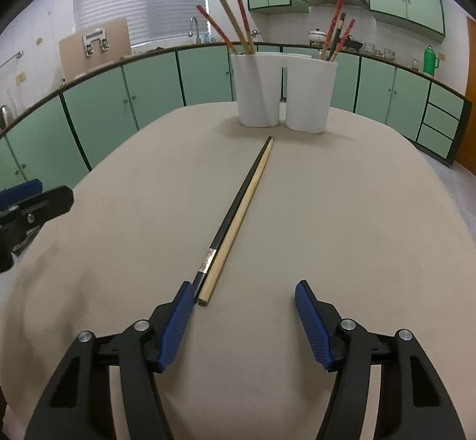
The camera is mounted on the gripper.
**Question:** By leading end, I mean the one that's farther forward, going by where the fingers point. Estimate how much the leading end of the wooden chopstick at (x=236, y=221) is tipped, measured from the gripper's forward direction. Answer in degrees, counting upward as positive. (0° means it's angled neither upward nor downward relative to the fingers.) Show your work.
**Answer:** Ends: upper (x=274, y=138); lower (x=200, y=305)
Axis, lower to upper (right, down, forward): [0.31, -0.70, 0.65]
Fingers: [0.03, -0.21, 0.98]
Result: 35

